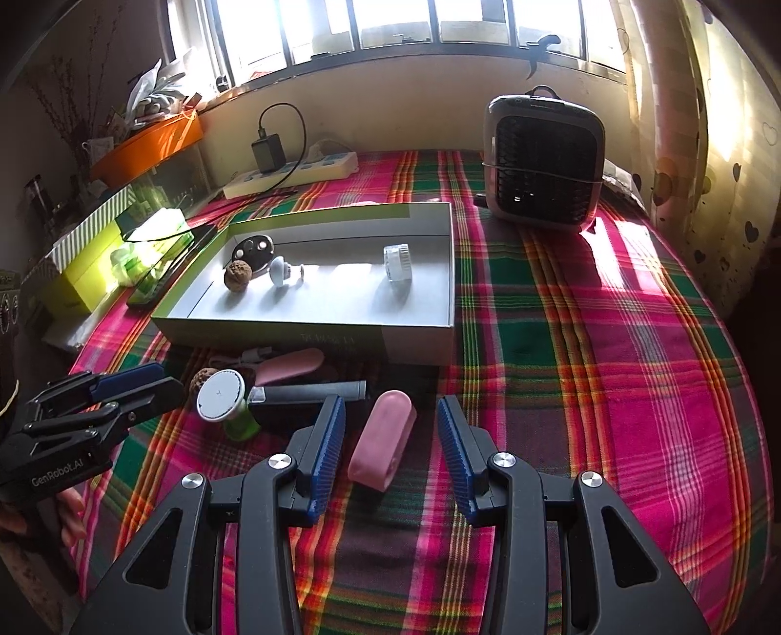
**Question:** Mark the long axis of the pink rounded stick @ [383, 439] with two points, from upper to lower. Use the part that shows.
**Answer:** [399, 391] and [366, 486]

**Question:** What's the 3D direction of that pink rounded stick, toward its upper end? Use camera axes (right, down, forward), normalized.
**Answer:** x=0.31, y=-0.79, z=0.53

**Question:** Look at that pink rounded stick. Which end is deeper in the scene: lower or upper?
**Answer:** Upper.

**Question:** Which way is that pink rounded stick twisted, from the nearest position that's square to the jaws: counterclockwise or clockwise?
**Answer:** Clockwise.

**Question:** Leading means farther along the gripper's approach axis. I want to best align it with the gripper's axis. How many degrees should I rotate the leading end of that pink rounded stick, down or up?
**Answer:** Turn it down by 43°.

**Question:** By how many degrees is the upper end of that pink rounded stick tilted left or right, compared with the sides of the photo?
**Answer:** Right by 19°.

